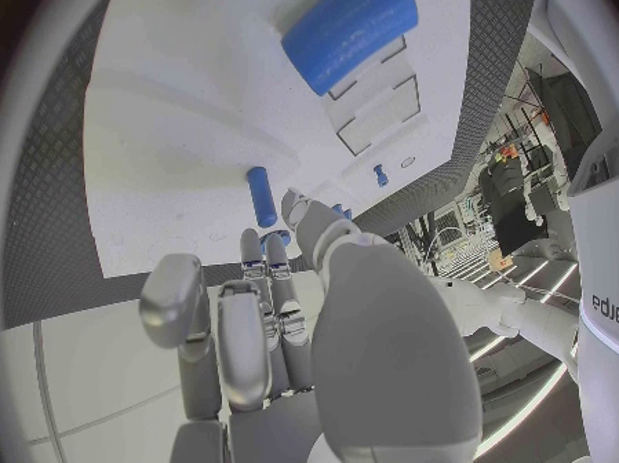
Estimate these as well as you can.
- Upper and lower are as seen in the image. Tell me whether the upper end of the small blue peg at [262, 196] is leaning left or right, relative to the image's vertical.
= left
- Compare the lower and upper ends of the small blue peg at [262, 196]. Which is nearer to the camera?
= the lower end
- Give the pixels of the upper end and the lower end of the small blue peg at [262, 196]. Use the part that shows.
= [254, 166] and [270, 226]
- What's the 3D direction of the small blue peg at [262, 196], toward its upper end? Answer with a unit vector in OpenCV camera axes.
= [-0.36, -0.86, 0.37]
